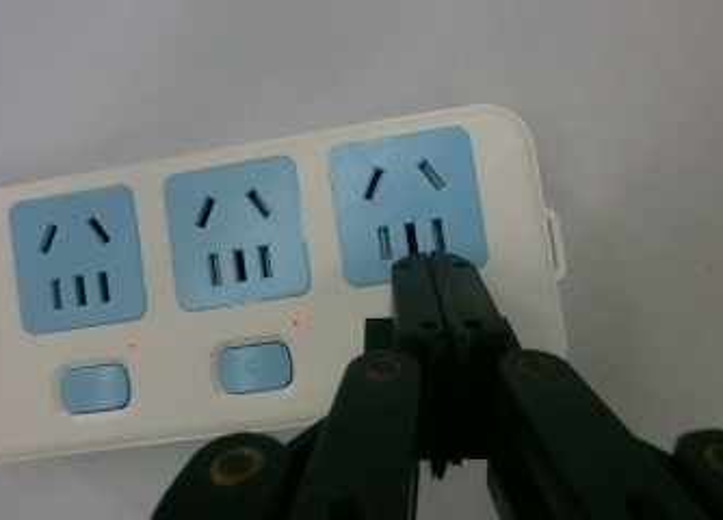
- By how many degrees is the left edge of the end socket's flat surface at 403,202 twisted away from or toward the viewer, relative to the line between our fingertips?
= 4° away
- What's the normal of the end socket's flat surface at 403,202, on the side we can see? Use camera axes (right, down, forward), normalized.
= [-0.14, -0.03, -0.99]
